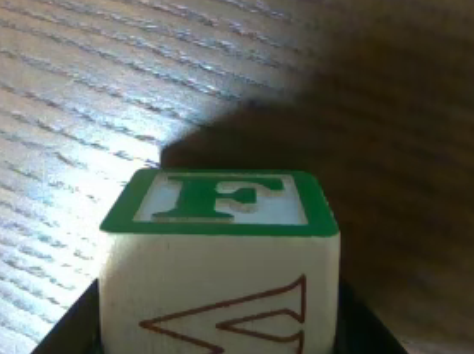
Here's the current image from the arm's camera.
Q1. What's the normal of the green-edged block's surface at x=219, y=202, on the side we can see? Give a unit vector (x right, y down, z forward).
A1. x=0.01, y=-0.94, z=-0.33

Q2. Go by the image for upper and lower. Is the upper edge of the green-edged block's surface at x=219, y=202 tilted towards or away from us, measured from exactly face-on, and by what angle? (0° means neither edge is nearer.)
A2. Away by 68 degrees.

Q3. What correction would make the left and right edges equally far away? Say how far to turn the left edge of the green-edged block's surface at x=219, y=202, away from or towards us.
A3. 0 degrees.

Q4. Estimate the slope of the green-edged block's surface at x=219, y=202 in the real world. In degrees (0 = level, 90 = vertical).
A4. 86 degrees.

